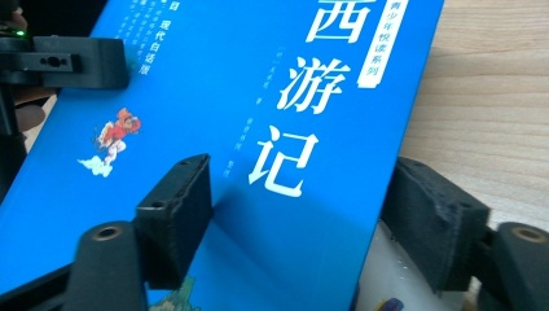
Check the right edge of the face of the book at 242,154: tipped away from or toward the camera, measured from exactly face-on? toward the camera
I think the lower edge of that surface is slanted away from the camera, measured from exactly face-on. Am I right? no
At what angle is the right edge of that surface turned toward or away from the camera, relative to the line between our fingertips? toward the camera by 23°
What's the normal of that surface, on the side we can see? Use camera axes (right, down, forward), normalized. x=-0.38, y=-0.37, z=-0.85
